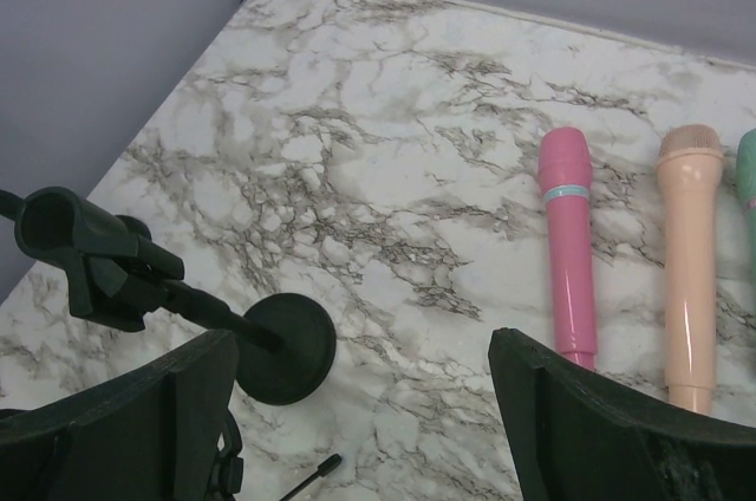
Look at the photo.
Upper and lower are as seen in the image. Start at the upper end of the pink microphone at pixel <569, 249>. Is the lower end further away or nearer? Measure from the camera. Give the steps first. Ends: lower <579, 369>; upper <559, 128>
Axis, upper to lower (right, down, forward): x=-0.04, y=0.94, z=-0.35
Result: Nearer.
